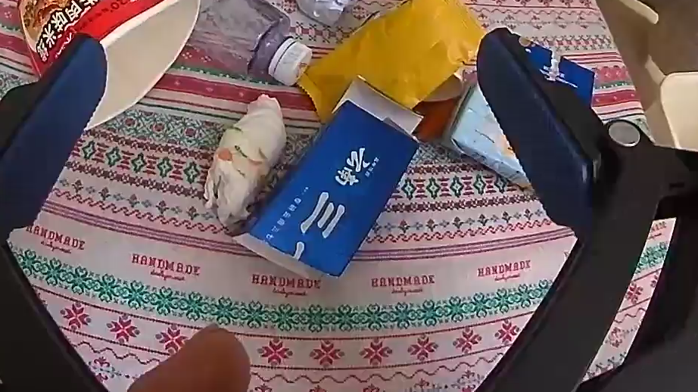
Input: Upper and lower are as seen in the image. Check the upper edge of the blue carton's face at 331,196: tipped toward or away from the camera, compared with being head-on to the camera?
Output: Away
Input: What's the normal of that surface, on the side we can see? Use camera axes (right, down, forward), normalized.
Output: (0.22, -0.24, -0.94)
